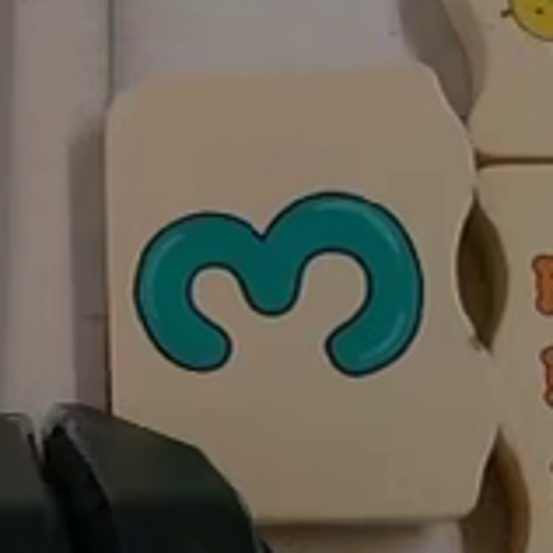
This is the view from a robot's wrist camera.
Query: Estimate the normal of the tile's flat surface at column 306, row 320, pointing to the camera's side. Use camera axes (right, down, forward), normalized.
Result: (0.12, -0.29, -0.95)
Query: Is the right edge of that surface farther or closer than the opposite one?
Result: farther
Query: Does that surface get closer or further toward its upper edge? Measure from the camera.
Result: further
